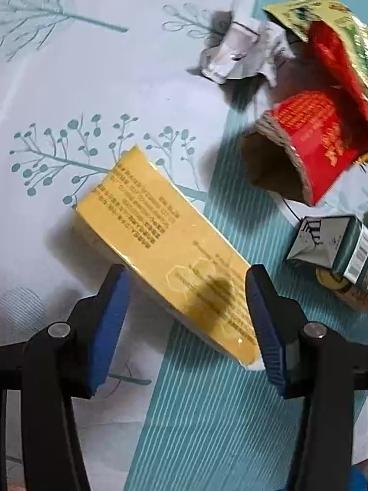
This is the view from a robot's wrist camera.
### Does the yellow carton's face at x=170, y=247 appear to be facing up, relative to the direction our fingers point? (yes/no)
Yes.

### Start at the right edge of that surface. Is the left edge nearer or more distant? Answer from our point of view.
Nearer.

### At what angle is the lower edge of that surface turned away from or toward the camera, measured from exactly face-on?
Away by 1 degree.

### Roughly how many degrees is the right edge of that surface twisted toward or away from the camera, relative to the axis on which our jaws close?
Away by 16 degrees.

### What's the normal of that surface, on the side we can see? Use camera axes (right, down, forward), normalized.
x=0.27, y=0.02, z=-0.96

